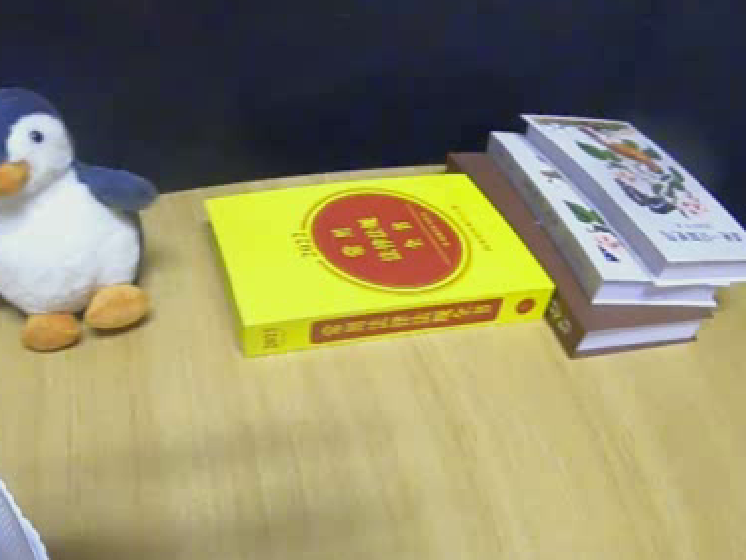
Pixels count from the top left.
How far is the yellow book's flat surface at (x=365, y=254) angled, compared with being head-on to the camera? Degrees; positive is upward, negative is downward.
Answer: 49
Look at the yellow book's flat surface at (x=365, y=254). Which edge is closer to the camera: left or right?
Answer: Left
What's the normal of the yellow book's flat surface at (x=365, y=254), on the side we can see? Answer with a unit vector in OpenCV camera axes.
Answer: x=0.12, y=-0.73, z=-0.68
